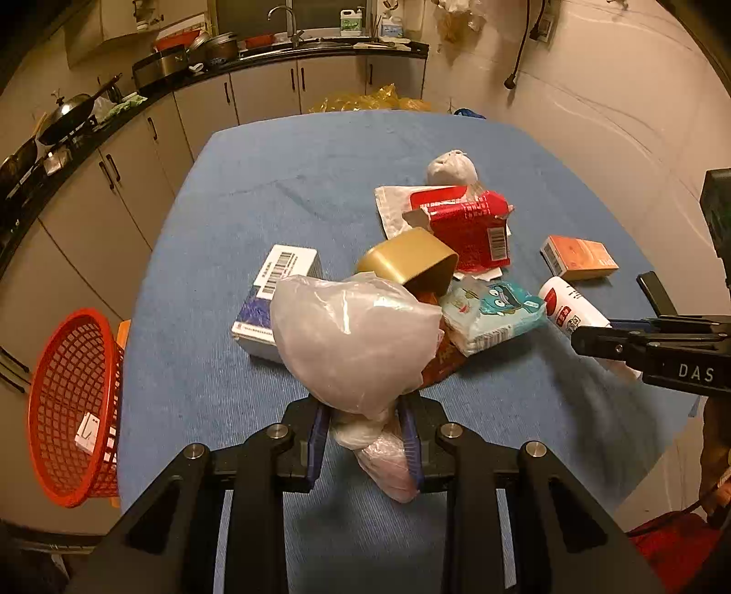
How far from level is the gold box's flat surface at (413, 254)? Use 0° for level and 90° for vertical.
2 deg
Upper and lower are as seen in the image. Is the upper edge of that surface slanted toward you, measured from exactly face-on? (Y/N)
N
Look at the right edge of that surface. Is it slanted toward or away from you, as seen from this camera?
Away
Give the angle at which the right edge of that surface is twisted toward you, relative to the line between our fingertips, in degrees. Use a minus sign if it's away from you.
-3
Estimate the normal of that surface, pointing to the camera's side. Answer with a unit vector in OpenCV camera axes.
[0.07, -0.57, -0.82]
